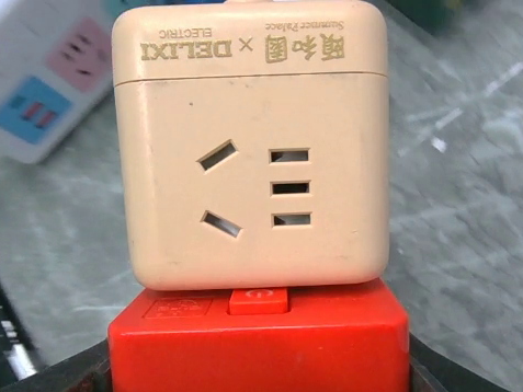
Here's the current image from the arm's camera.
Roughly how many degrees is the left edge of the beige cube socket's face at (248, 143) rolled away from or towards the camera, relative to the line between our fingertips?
Towards by 2°.
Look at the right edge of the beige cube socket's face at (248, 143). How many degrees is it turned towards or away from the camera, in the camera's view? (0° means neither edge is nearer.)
Towards by 4°.
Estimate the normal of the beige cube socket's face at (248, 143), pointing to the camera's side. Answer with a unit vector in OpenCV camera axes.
[-0.04, 0.02, -1.00]
